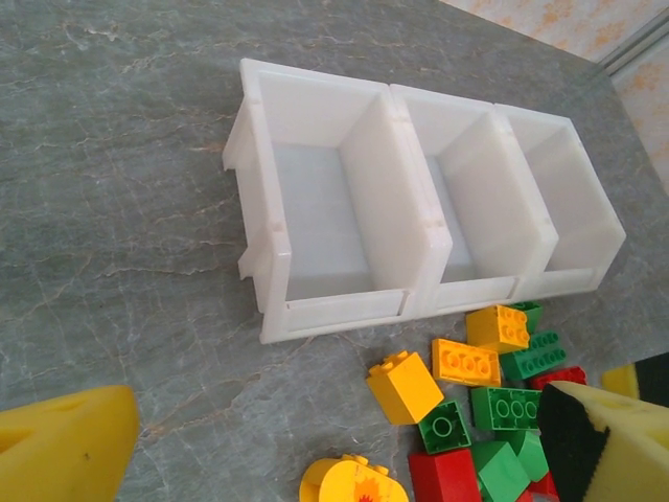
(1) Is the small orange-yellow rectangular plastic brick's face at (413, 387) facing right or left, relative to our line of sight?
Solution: Right.
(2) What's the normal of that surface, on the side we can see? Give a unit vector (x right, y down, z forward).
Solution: (0.41, -0.39, -0.82)
